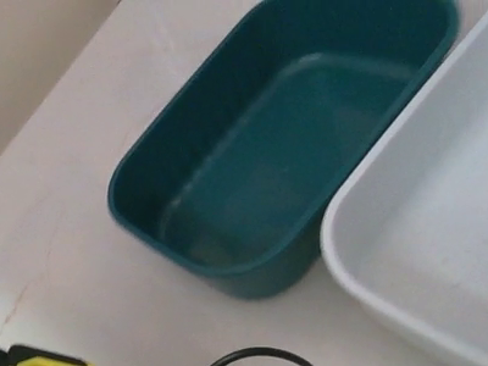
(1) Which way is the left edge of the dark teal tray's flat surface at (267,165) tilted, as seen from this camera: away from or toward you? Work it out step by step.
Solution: Normal (right, down, forward): (-0.32, -0.60, -0.73)
Result: Away
